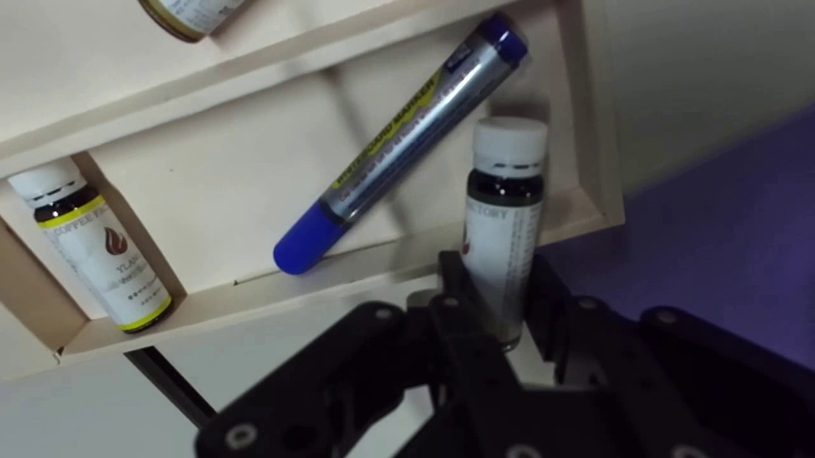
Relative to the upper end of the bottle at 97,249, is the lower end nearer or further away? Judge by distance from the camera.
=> Further away.
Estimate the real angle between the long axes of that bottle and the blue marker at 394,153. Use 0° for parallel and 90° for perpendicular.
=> 63°.
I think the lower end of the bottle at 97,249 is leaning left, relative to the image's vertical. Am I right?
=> No.
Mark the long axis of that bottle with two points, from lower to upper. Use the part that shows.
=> 152,324 and 36,166
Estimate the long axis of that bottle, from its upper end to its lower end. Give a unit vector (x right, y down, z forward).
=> (0.33, 0.85, 0.42)
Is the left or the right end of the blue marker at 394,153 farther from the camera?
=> The left end.
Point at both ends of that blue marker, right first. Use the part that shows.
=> 518,31 and 279,267
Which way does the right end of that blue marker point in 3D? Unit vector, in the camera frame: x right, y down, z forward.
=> (0.70, -0.61, -0.38)
